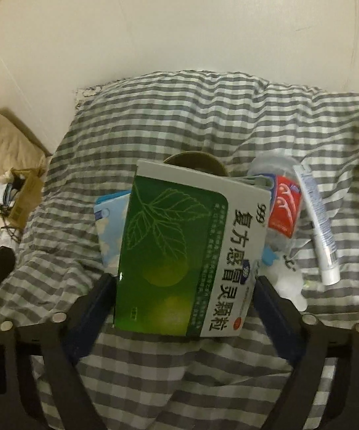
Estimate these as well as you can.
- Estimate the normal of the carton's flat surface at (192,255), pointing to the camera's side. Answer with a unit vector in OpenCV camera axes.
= [0.16, 0.02, -0.99]
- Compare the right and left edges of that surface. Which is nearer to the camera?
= The left edge
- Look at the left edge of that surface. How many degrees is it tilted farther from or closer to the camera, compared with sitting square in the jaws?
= Closer to the camera by 11°
